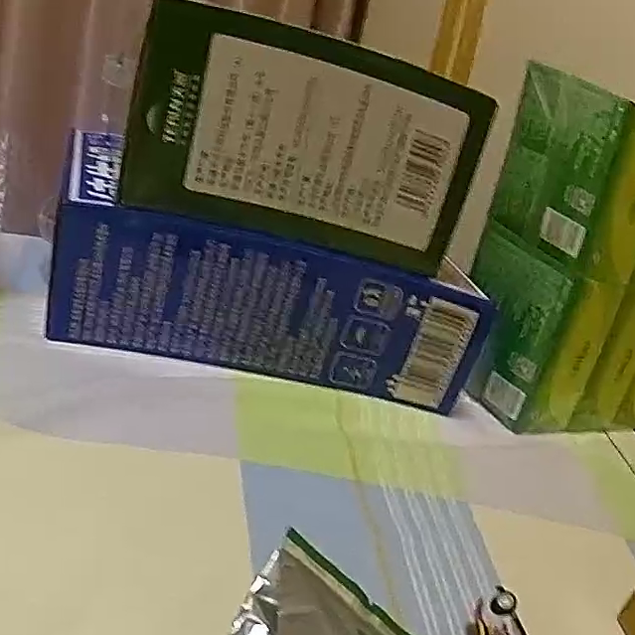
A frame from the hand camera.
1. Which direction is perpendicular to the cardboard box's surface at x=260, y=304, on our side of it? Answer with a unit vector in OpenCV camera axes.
(0.25, 0.41, -0.88)
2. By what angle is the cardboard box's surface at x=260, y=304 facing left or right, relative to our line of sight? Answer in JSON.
{"direction": "right", "degrees": 12}
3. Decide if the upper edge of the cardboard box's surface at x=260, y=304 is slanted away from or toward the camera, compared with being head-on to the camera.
toward
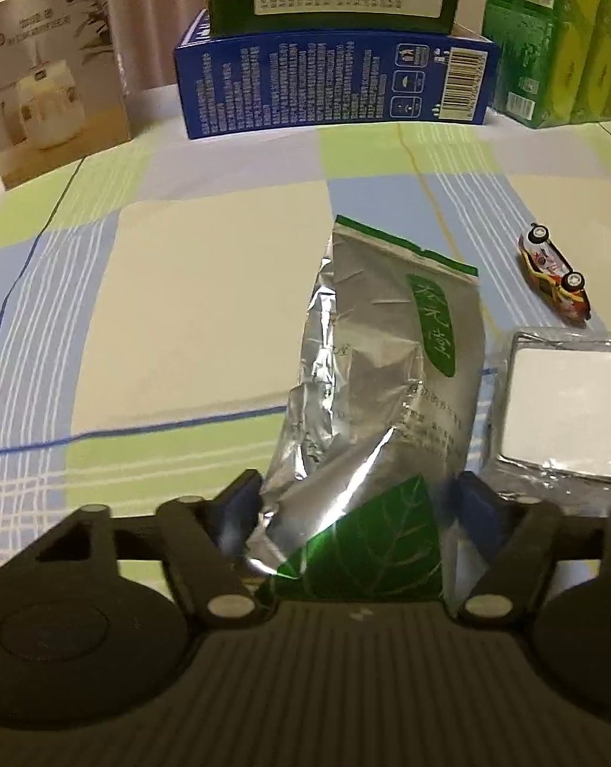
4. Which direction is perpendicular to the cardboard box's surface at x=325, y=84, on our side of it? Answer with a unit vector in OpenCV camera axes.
(0.16, 0.82, -0.55)
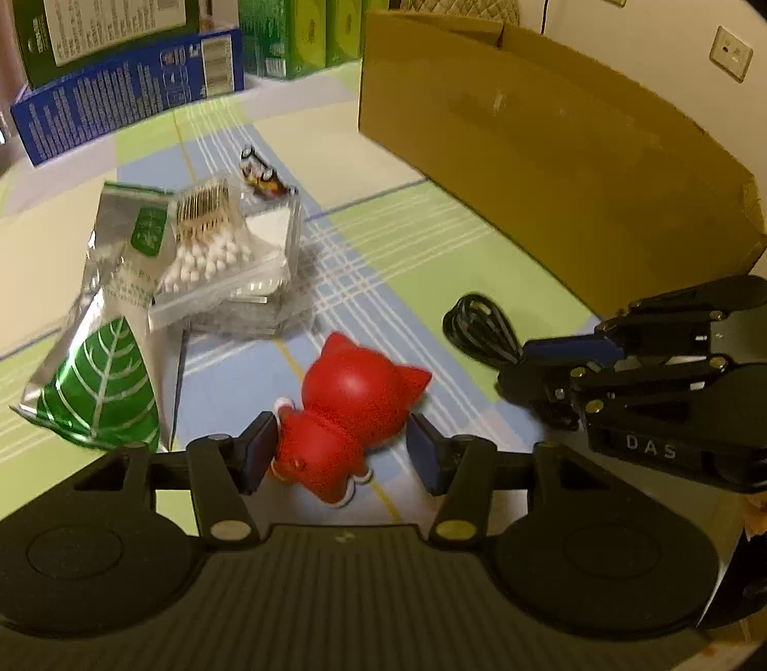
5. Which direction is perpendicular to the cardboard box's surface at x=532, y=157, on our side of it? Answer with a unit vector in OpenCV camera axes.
(-0.77, 0.49, -0.41)
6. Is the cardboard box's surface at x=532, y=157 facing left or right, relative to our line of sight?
left
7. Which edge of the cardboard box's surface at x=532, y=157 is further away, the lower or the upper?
lower
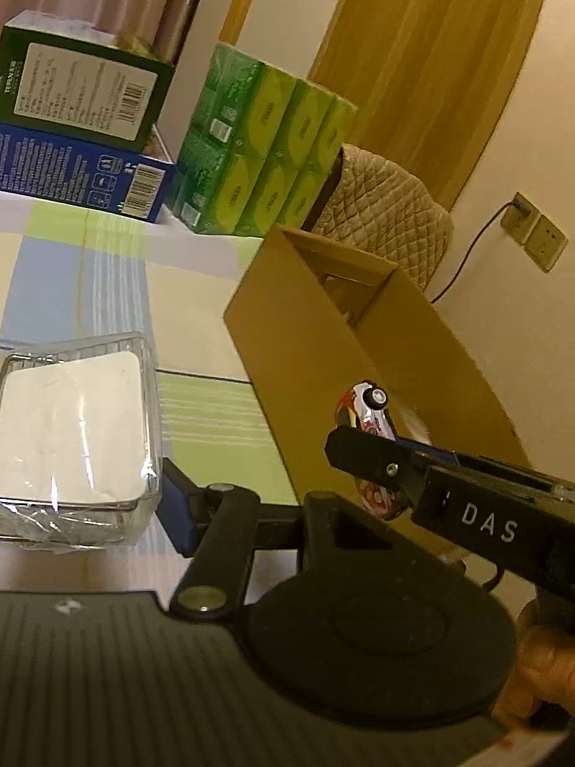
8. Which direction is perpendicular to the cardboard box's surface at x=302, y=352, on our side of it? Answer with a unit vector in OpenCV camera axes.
(-0.78, -0.04, -0.62)
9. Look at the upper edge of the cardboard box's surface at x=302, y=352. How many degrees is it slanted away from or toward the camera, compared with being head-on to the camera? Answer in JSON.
{"direction": "away", "degrees": 6}
